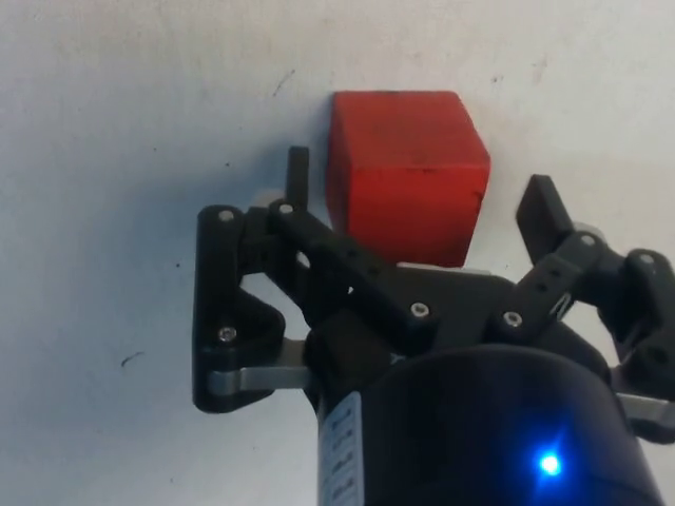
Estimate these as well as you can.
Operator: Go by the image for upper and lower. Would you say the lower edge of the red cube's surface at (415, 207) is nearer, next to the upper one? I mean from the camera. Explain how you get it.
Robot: Normal (right, down, forward): (0.12, 0.66, -0.75)
Result: no
